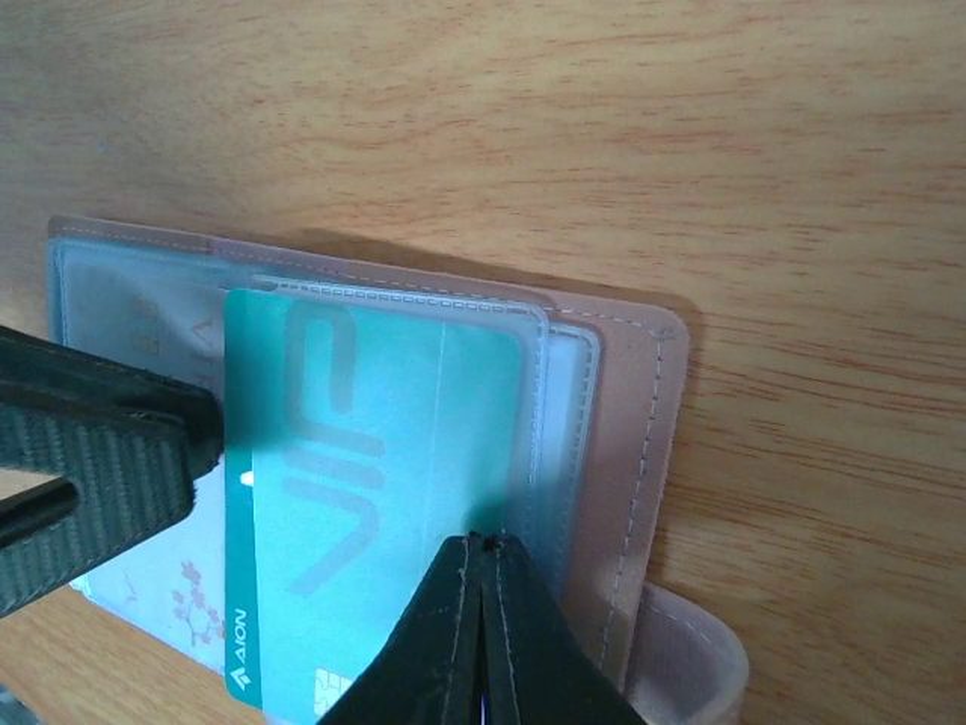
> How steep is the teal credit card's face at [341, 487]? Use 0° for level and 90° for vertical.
9 degrees
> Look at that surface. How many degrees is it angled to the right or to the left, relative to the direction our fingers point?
to the left by 21 degrees
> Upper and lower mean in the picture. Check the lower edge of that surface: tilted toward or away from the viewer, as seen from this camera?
away from the viewer
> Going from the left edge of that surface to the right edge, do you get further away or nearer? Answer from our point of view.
nearer
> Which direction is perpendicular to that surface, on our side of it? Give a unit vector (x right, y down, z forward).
[-0.36, 0.18, -0.92]
